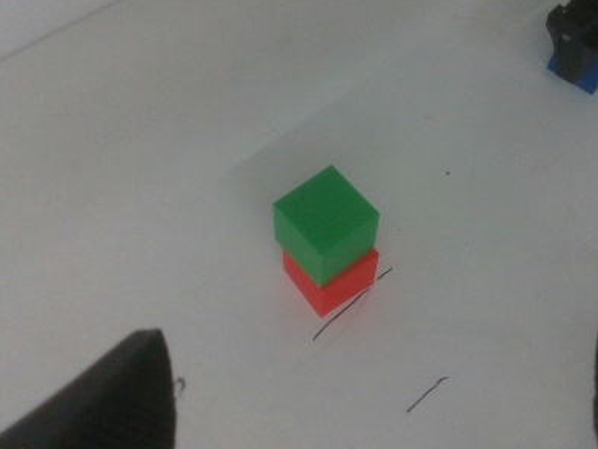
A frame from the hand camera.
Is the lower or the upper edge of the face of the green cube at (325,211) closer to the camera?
the lower edge
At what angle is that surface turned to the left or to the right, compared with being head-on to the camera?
2° to the right
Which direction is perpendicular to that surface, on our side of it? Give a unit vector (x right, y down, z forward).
[0.00, -0.35, -0.94]
